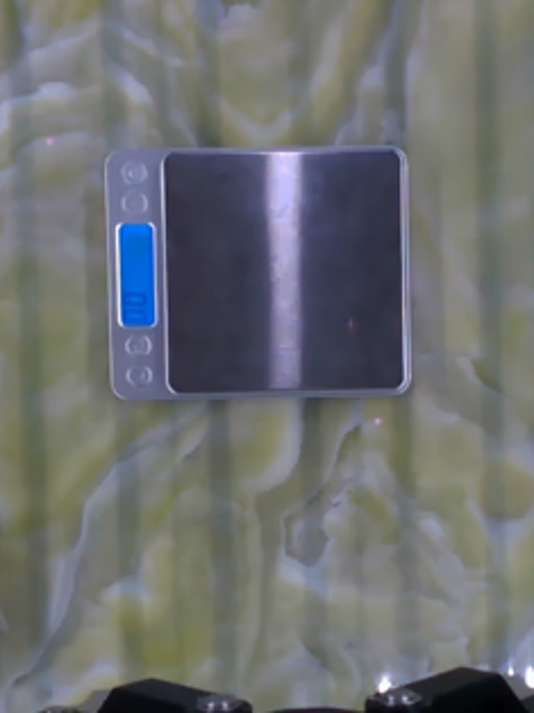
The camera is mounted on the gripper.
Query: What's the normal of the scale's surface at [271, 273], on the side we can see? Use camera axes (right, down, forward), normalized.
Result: (-0.05, -0.04, -1.00)
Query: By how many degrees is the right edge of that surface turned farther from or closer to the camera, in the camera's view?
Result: 3° closer
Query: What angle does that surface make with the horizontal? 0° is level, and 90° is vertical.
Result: 1°
